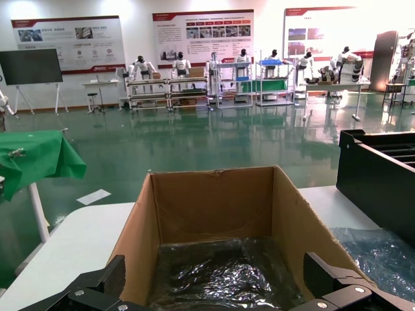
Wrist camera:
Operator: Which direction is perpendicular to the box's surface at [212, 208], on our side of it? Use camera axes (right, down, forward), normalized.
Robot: [0.07, 0.33, -0.94]
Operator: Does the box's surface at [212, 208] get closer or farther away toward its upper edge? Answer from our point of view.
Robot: Closer.
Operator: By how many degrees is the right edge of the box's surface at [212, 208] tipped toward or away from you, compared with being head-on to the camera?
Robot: Away by 6 deg.
